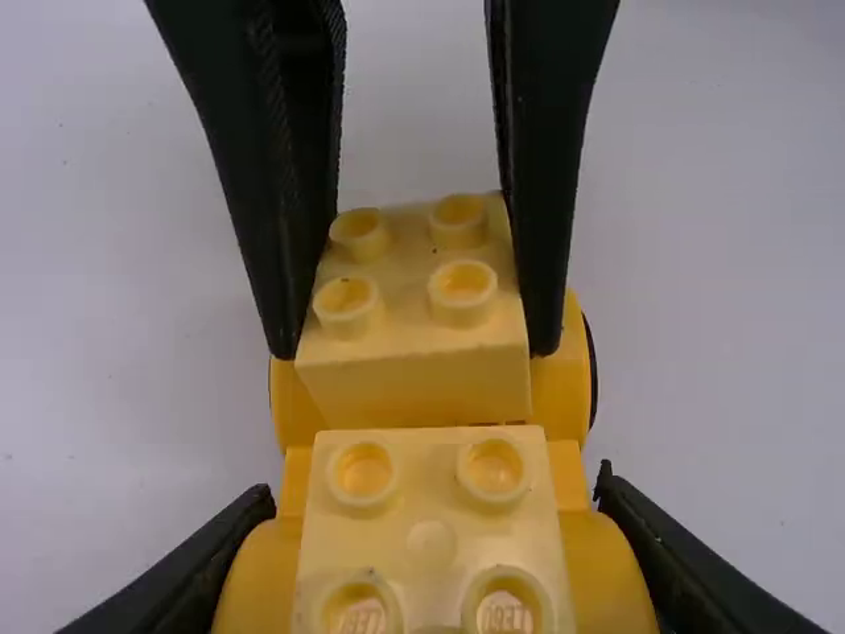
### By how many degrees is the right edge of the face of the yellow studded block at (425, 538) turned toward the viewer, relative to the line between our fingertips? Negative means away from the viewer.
2

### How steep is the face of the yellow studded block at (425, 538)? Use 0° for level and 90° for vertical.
1 degree

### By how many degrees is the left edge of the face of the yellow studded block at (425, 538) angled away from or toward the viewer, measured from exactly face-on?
3 degrees away

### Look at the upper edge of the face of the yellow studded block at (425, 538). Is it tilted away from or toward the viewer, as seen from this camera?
away

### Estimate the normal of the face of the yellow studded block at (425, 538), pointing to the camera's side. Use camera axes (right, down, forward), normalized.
(-0.06, -0.61, -0.79)

